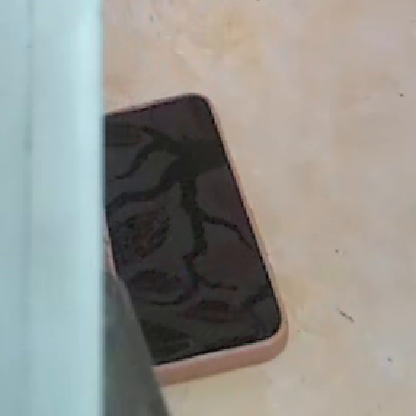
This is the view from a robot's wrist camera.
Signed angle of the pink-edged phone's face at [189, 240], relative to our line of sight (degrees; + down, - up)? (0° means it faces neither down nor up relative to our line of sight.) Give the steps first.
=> Normal (right, down, forward): [-0.13, -0.64, -0.76]
Result: -39
